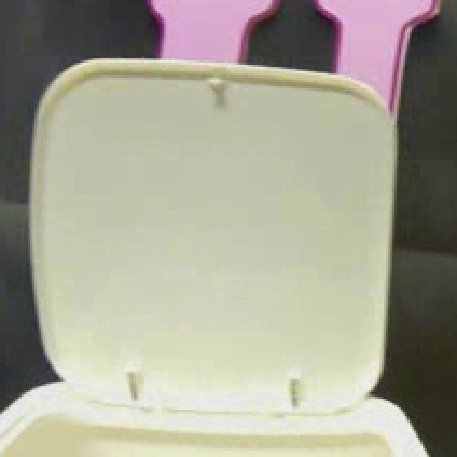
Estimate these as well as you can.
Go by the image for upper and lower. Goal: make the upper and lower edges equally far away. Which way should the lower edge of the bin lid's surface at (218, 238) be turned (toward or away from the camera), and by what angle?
turn it toward the camera by 12 degrees
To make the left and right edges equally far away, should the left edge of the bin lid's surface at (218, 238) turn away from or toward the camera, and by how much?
turn it toward the camera by 7 degrees
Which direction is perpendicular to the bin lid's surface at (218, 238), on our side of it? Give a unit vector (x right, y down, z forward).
[-0.11, 0.18, -0.98]
